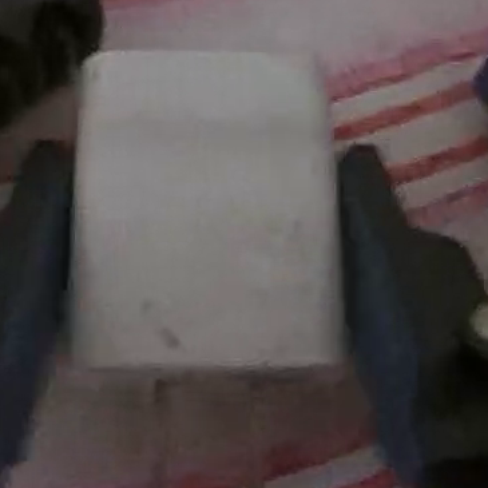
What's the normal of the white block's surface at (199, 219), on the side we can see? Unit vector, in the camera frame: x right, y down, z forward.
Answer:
[0.05, -0.27, -0.96]
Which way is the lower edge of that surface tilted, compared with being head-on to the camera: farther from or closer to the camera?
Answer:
closer to the camera
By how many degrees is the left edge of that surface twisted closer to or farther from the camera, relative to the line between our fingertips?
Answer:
1° farther from the camera
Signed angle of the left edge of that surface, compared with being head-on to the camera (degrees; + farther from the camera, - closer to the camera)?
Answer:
0
